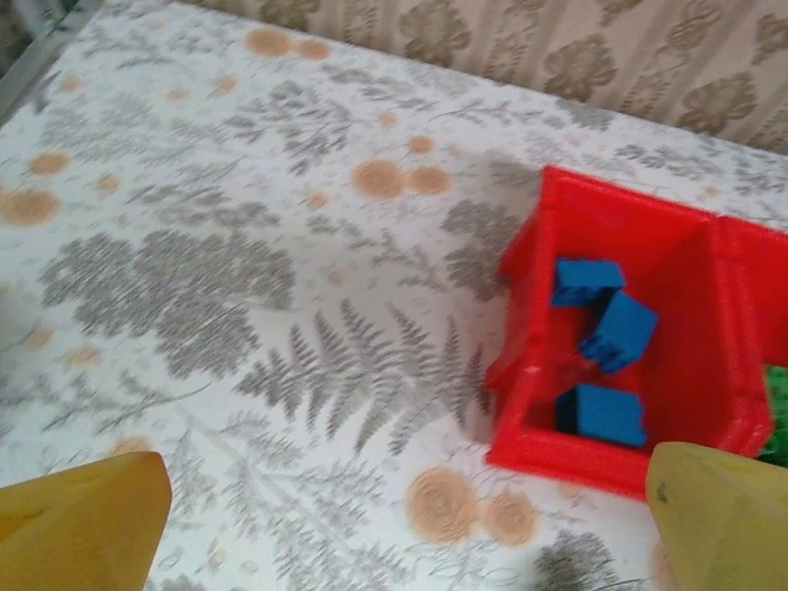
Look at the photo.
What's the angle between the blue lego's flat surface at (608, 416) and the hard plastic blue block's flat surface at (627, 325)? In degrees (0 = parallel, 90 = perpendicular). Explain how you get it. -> Normal (right, down, forward): x=0.14, y=-0.46, z=-0.88
Other normal: x=0.13, y=-0.44, z=-0.89
Result: 1 degree
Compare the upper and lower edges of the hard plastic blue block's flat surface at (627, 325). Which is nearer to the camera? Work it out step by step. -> Normal (right, down, forward): x=0.13, y=-0.44, z=-0.89
Result: lower
